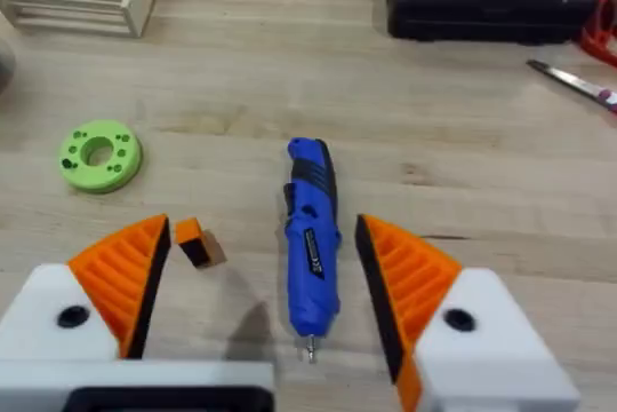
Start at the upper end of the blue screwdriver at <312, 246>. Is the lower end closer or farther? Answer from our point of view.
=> Closer
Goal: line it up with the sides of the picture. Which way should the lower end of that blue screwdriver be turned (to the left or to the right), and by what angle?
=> 0°
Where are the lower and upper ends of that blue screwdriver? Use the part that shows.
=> <311, 362> and <312, 137>
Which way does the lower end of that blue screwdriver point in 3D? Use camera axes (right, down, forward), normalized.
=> x=-0.01, y=0.92, z=-0.40
